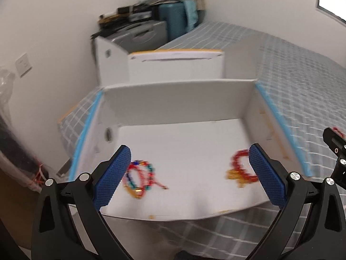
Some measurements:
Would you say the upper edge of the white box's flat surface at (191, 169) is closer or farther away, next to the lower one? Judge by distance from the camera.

Farther away.

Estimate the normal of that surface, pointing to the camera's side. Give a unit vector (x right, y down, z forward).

(-0.07, -0.60, -0.80)

